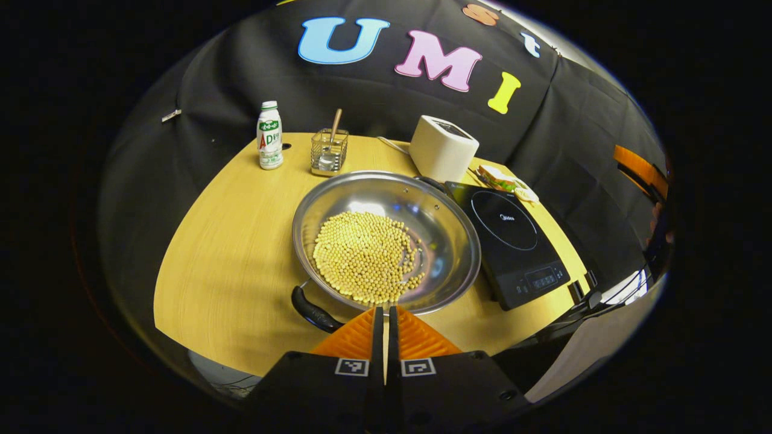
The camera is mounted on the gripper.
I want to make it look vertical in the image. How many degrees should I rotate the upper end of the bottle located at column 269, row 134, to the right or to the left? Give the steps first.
Ends: upper column 271, row 100; lower column 271, row 169
Result: 0 degrees
